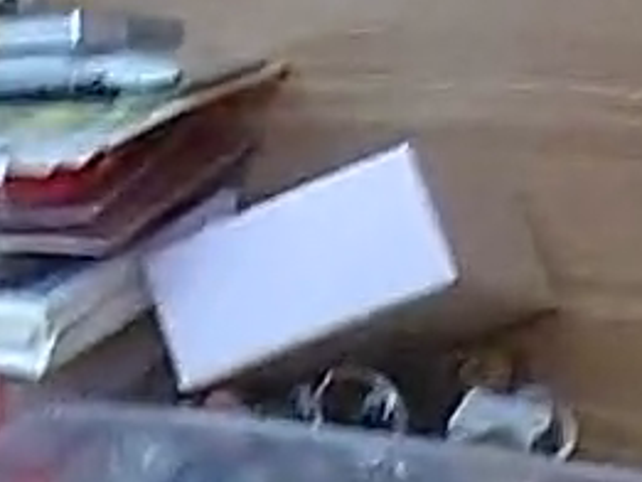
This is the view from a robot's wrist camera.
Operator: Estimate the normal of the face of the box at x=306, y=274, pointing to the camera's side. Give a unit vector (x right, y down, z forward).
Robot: x=-0.41, y=-0.03, z=-0.91
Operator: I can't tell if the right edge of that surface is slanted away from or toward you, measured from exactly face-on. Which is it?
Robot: Toward.
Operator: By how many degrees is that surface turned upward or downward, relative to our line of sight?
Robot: 0°.
